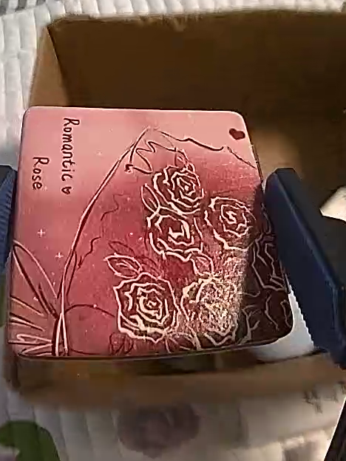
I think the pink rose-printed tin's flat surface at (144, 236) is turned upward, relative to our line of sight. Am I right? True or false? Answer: True.
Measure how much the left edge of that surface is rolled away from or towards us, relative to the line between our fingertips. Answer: Towards by 7°.
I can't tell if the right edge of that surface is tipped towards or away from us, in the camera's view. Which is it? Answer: Away.
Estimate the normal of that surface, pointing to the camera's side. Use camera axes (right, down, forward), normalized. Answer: [0.20, -0.37, -0.91]
